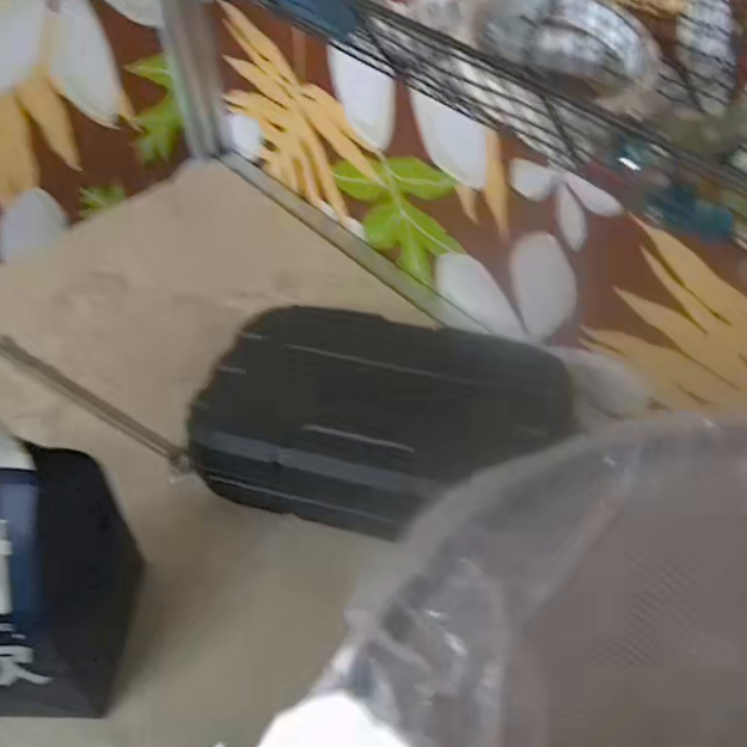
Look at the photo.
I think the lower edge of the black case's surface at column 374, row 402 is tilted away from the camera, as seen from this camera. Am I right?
no
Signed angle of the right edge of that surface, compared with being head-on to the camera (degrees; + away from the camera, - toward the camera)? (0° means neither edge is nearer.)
-7
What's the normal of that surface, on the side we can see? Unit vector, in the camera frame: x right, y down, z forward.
[-0.10, -0.69, -0.72]
